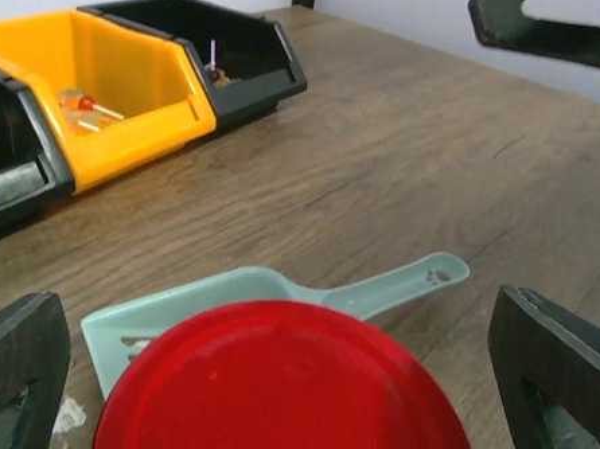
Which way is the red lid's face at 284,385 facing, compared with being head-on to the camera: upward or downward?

upward

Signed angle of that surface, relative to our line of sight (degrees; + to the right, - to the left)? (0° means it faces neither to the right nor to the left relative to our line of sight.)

6

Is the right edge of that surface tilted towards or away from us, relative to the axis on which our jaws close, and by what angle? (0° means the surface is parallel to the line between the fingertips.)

away from us by 6°

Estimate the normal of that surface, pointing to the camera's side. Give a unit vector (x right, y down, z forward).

[0.12, -0.68, -0.73]

